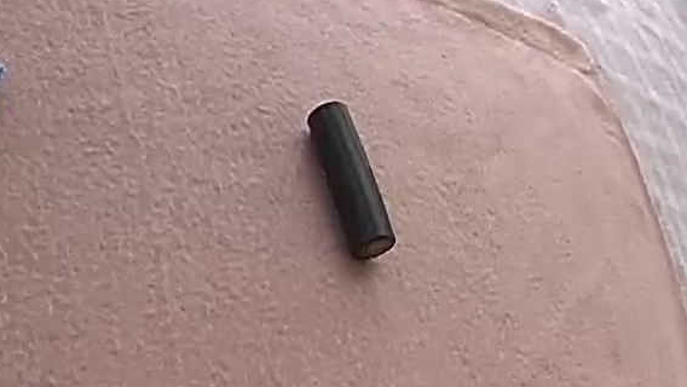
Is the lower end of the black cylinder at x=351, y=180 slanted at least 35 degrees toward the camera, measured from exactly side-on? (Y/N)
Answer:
N
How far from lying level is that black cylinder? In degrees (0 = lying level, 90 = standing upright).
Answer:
1 degree
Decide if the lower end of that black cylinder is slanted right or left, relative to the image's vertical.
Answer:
right
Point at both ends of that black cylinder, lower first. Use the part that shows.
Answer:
x=375, y=257 and x=322, y=103
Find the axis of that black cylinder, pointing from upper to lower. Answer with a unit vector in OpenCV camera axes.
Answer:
x=0.30, y=0.86, z=-0.40
